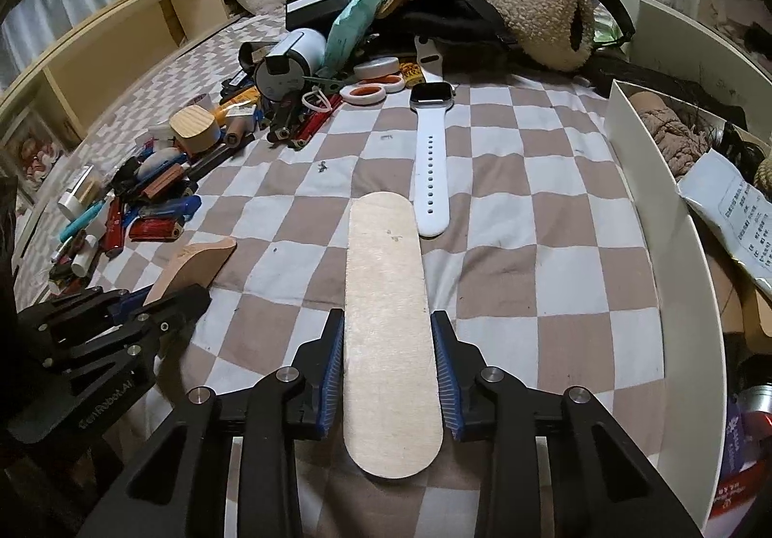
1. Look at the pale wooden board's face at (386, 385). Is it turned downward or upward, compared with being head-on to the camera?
up
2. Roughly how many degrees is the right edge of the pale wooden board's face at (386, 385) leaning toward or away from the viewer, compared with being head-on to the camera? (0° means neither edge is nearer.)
toward by 3 deg
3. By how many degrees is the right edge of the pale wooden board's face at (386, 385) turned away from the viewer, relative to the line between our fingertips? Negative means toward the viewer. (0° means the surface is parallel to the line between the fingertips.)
-2
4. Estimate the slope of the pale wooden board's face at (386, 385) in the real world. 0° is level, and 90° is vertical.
7 deg
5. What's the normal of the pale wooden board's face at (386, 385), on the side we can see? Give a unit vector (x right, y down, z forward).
x=-0.04, y=-0.56, z=-0.83
